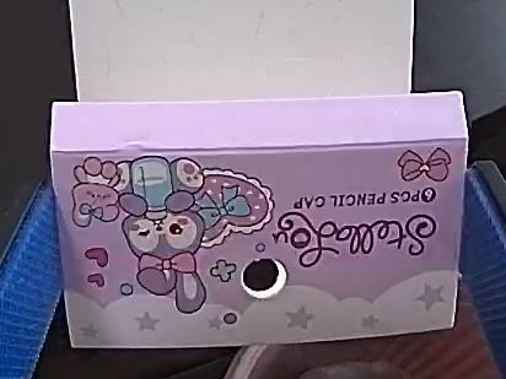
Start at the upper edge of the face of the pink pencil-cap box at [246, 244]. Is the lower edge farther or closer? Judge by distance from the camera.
farther

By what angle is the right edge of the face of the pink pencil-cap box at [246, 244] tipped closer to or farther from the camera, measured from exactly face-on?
farther from the camera by 4 degrees

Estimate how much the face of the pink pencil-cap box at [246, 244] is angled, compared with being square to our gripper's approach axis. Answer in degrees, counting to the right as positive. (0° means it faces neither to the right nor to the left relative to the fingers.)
5

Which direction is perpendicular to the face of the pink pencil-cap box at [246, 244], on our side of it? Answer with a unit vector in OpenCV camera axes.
[0.08, 0.35, -0.93]

